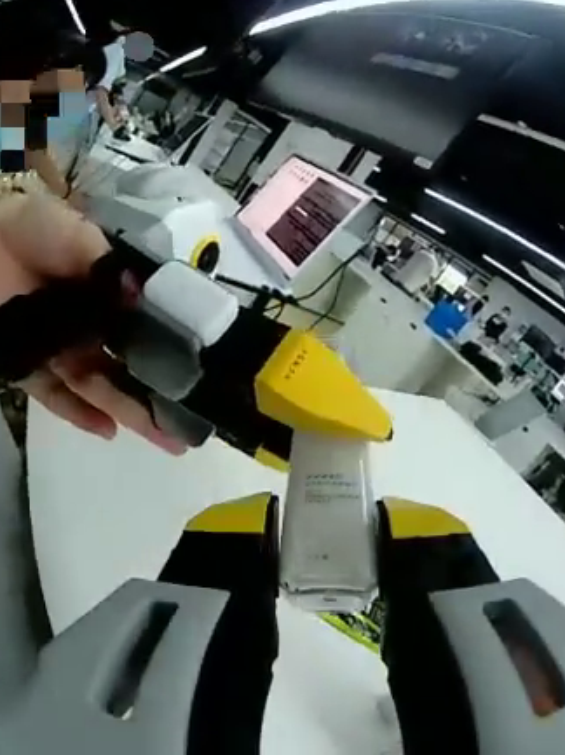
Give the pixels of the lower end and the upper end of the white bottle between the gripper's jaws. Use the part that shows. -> <329, 613> and <326, 430>
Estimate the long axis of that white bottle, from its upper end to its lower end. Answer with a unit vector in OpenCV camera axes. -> x=-0.08, y=0.69, z=-0.72
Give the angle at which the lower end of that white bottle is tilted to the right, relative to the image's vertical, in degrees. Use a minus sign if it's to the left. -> 1
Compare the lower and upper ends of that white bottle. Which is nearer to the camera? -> Lower
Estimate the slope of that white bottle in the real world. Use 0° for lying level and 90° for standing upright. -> 15 deg
